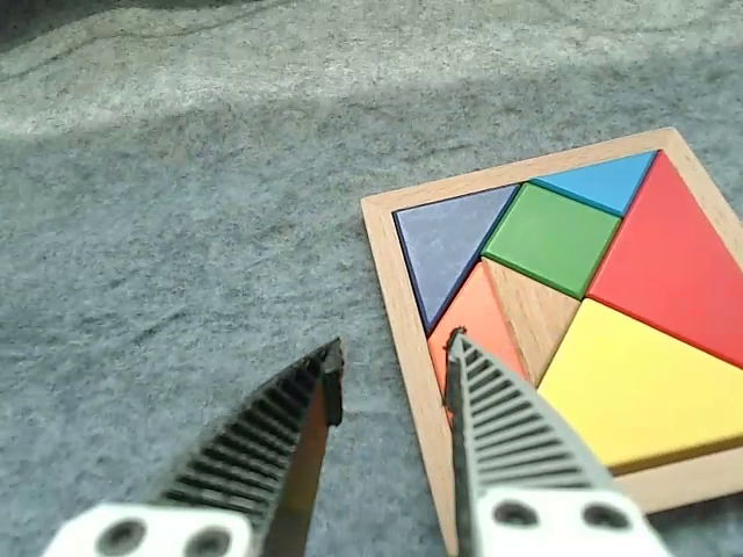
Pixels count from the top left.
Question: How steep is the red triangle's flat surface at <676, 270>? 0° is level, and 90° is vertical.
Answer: 1 degree

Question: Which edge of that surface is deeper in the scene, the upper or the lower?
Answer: upper

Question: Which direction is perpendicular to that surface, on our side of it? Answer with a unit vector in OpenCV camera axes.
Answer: (-0.10, -0.50, -0.86)

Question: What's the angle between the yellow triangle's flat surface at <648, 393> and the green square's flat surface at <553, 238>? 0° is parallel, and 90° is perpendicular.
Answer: 1 degree

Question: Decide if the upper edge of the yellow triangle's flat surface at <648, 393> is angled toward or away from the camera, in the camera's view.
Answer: away

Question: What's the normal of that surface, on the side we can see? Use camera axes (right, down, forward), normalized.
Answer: (-0.14, -0.48, -0.86)

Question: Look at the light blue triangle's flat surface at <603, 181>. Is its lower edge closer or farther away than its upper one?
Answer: closer

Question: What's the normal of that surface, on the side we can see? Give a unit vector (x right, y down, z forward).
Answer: (-0.11, -0.50, -0.86)

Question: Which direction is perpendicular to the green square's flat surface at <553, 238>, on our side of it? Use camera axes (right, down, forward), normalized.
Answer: (-0.12, -0.49, -0.86)

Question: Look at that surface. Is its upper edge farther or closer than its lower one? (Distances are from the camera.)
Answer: farther

